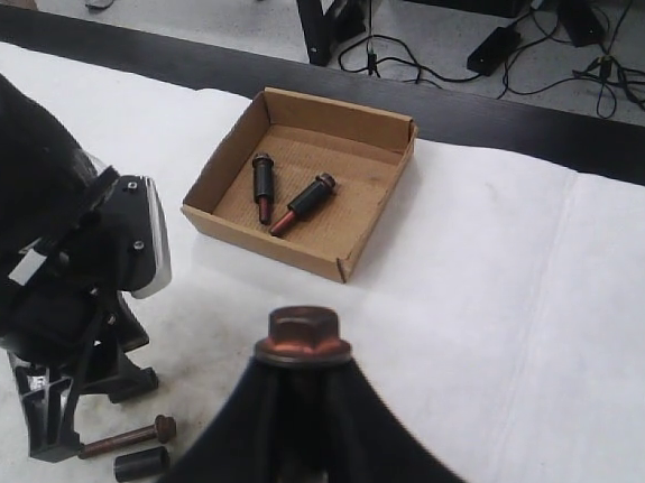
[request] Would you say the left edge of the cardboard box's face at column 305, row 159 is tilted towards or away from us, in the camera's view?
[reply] away
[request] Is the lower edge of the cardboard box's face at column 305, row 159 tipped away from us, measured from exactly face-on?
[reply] no
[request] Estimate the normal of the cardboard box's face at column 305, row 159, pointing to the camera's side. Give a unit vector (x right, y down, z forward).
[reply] x=-0.15, y=-0.54, z=-0.83
